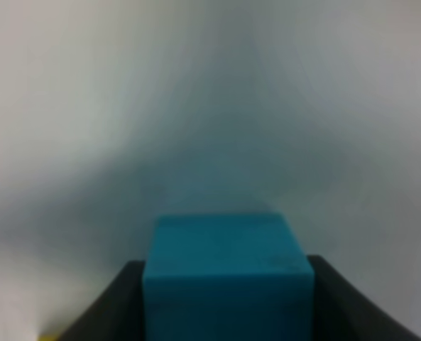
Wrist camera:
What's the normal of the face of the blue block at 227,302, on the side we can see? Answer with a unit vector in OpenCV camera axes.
(0.06, 0.20, -0.98)
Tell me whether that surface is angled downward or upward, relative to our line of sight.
down
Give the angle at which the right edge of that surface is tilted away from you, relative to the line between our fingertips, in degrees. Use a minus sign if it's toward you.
1
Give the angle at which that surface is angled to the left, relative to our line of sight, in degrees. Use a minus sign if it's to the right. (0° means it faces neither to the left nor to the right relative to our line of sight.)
-6
